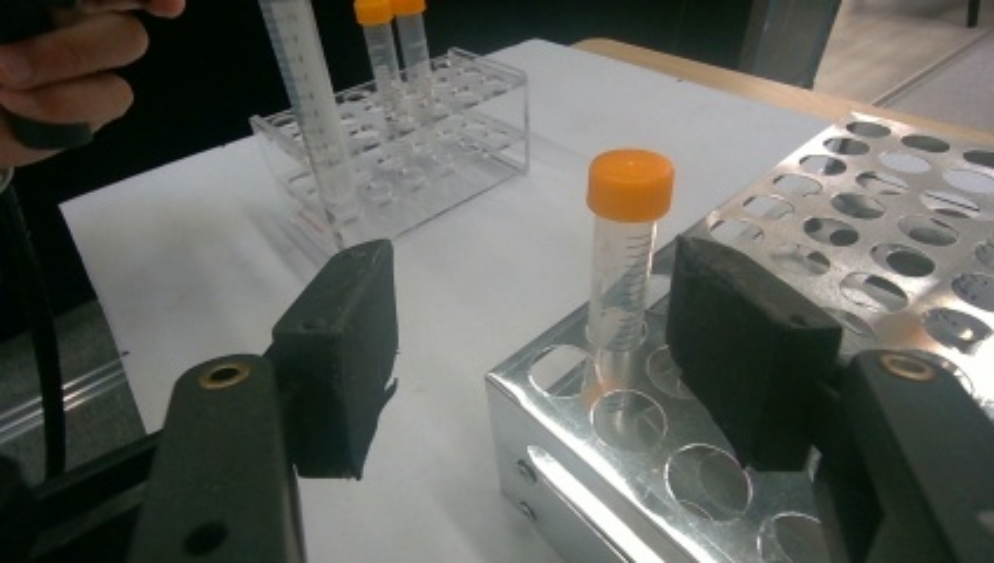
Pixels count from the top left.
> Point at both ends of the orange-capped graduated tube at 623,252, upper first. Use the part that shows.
633,150 and 613,350
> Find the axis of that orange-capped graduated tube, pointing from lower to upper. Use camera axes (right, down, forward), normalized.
[-0.06, -0.80, -0.60]
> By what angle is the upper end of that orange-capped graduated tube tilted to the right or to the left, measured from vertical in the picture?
6 degrees right
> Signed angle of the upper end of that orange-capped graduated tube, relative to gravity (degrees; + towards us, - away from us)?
-5
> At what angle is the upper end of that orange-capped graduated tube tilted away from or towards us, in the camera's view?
35 degrees towards
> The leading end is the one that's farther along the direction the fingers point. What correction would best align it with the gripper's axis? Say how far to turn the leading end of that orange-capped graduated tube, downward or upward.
turn it 71 degrees up
